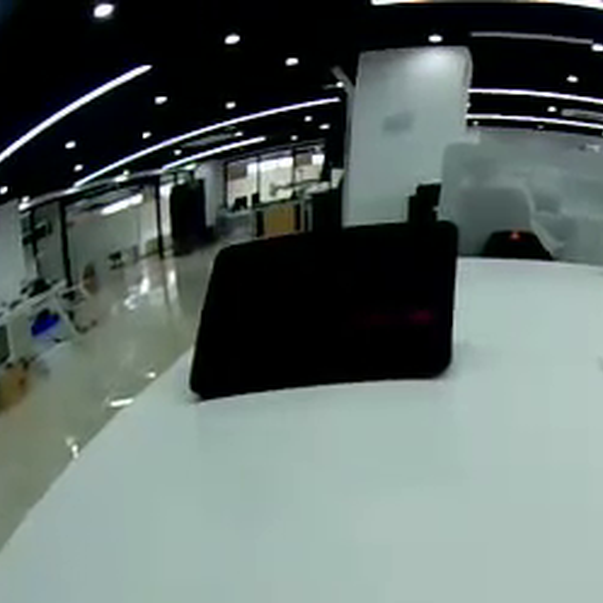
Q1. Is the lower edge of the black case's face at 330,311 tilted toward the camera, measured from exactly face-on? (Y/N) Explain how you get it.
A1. Normal (right, down, forward): [-0.28, -0.34, -0.90]
Result: Y

